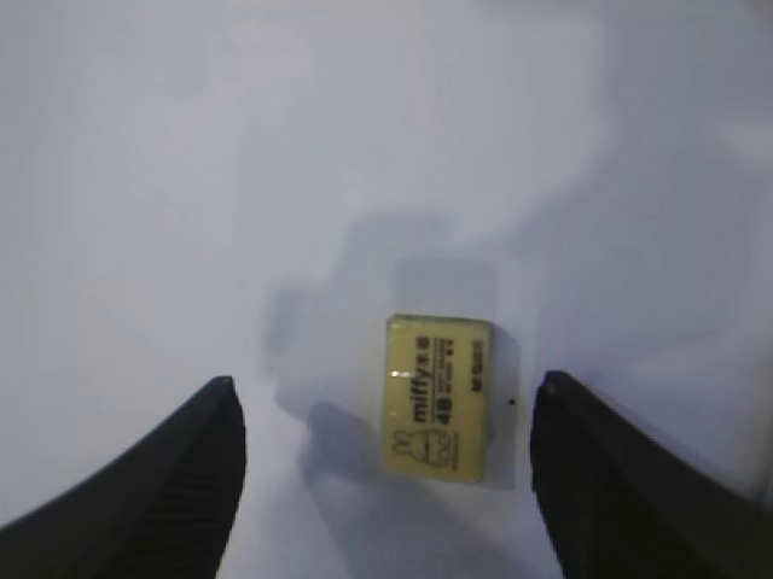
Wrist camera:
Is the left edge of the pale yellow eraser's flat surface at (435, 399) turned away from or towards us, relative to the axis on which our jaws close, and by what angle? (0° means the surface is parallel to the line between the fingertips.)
Away from us by 15°

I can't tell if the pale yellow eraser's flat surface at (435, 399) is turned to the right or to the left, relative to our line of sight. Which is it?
To the left

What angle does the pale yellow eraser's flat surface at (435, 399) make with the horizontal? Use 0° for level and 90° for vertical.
1°

